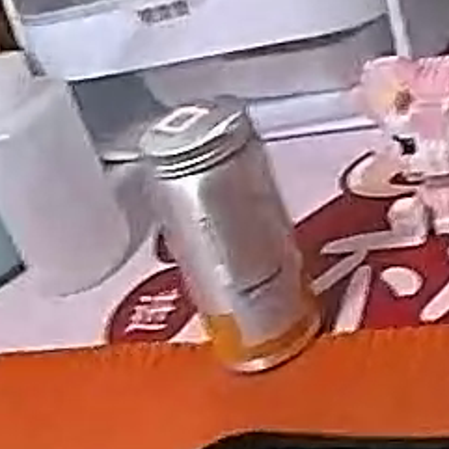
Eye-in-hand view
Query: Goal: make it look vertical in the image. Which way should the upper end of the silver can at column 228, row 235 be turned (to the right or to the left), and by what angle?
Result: Turn it 20 degrees right
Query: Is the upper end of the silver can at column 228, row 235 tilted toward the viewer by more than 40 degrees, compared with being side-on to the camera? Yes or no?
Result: No
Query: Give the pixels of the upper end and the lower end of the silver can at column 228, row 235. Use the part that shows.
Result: column 183, row 105 and column 278, row 364
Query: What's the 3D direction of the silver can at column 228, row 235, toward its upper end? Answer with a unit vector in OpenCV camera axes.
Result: x=-0.34, y=-0.85, z=-0.40
